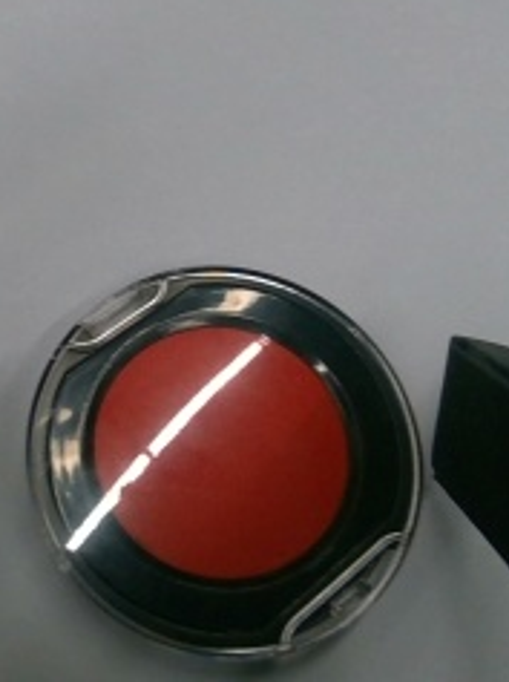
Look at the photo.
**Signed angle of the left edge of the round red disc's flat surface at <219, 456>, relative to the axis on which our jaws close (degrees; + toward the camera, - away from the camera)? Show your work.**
Normal (right, down, forward): x=0.21, y=-0.37, z=-0.91
Line between the fingertips: x=0.98, y=0.00, z=0.20
Result: 1

